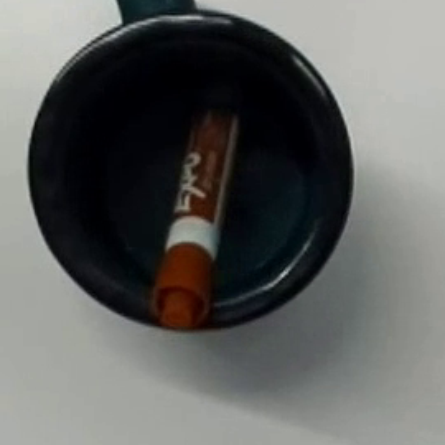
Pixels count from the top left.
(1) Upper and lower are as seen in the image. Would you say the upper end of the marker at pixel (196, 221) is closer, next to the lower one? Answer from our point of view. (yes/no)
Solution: no
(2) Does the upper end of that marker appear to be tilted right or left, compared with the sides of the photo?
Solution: right
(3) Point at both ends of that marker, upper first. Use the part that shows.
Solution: (217, 109) and (176, 330)
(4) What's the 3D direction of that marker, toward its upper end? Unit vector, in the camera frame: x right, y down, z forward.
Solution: (0.11, -0.65, 0.75)
